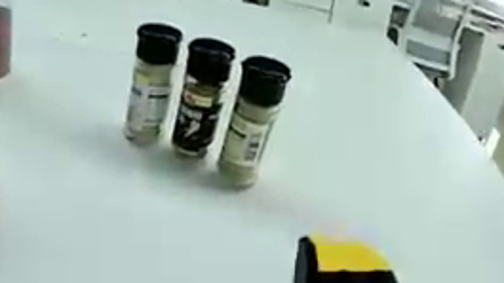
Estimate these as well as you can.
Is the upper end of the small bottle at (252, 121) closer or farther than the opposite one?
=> closer
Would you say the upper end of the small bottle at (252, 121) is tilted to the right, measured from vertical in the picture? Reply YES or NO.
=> YES
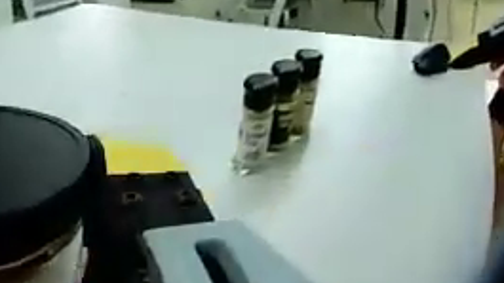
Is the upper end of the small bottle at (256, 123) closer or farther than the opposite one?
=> closer
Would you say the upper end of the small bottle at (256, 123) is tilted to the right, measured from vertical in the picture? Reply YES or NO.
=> YES
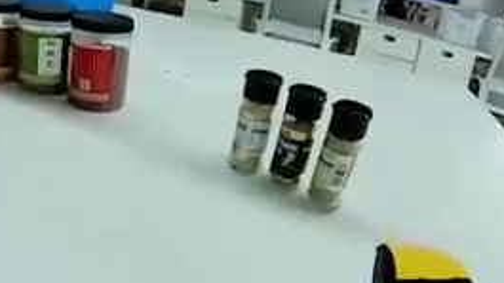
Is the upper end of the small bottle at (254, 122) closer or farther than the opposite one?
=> closer
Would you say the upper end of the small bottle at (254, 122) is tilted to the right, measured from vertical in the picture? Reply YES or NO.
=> YES
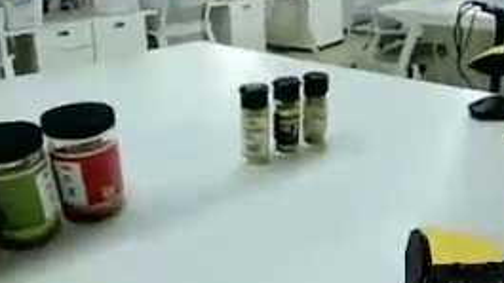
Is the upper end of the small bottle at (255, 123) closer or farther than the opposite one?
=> closer
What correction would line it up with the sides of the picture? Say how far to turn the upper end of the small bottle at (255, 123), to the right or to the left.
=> turn it right by 3°
